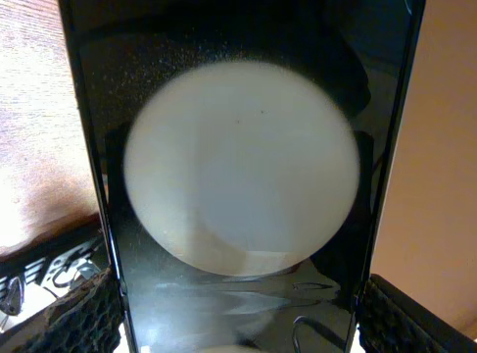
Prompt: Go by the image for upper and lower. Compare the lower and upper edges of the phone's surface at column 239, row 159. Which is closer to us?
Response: The upper edge

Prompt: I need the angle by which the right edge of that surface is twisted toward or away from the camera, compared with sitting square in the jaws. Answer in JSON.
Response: {"direction": "away", "degrees": 1}

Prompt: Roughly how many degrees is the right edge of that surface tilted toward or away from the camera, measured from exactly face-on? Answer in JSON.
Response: {"direction": "toward", "degrees": 1}

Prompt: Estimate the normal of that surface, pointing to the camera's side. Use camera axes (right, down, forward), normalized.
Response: x=-0.01, y=0.39, z=-0.92

